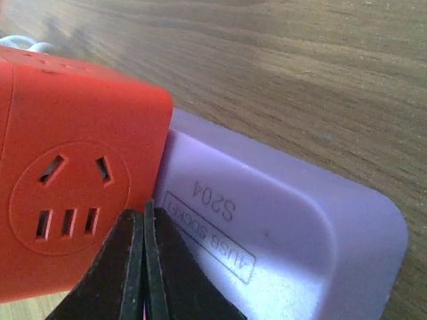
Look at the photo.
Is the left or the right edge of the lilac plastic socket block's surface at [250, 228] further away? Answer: the left edge
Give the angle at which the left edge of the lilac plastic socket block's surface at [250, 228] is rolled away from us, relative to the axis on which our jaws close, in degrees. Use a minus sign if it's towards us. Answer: 51
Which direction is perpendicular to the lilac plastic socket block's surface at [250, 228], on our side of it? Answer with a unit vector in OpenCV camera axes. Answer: [-0.64, -0.07, -0.76]
